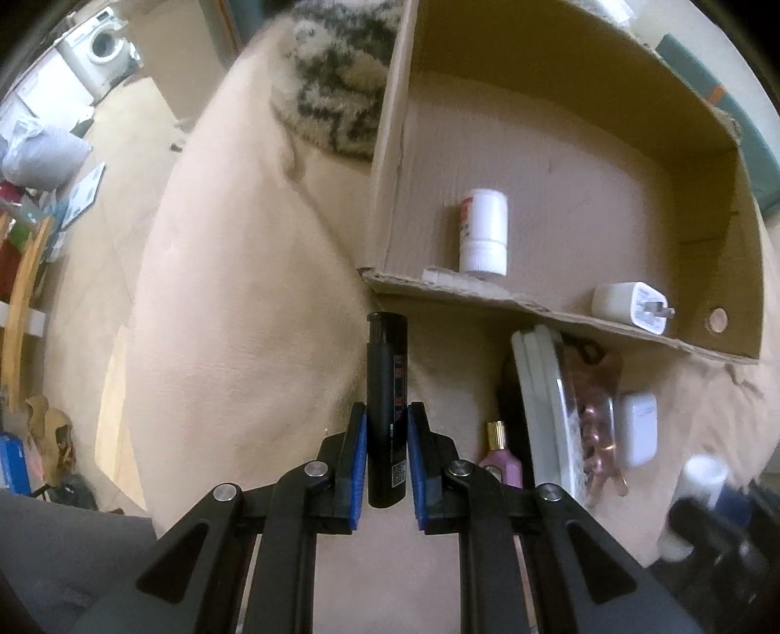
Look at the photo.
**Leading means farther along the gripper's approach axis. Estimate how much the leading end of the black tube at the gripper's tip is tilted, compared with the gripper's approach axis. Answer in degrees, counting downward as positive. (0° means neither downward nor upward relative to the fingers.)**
-66

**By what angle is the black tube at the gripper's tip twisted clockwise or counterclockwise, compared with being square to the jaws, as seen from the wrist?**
Clockwise by 1 degree.

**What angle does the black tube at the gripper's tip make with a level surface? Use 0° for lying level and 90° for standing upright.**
2 degrees.

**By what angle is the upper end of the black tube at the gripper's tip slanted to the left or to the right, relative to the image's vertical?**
To the right by 1 degree.

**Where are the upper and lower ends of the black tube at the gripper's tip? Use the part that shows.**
(388, 311) and (385, 508)

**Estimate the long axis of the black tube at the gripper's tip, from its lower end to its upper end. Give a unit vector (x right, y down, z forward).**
x=0.01, y=-0.98, z=0.20

